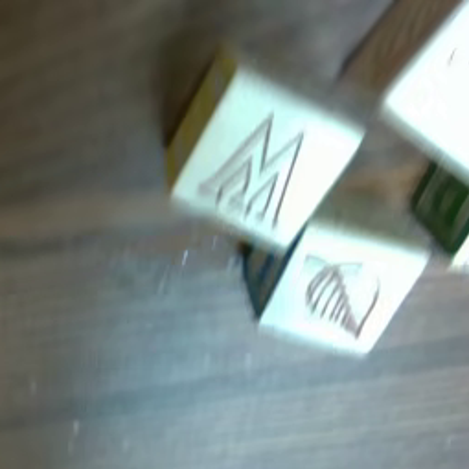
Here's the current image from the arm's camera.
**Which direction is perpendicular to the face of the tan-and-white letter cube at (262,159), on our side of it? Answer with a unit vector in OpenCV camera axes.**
(0.11, 0.44, -0.89)

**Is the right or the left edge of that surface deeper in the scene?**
the right edge

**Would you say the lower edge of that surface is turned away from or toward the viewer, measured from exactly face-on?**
away from the viewer

